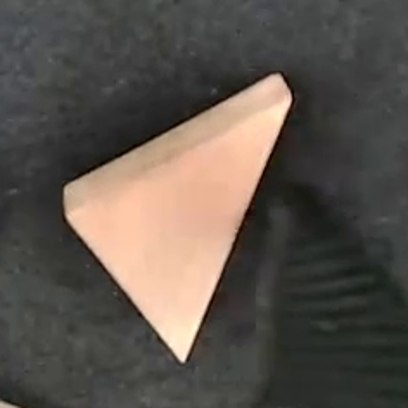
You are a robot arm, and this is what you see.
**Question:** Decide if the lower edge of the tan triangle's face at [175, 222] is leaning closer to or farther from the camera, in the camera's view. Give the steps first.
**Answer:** Normal (right, down, forward): x=0.18, y=0.53, z=-0.83
Result: farther

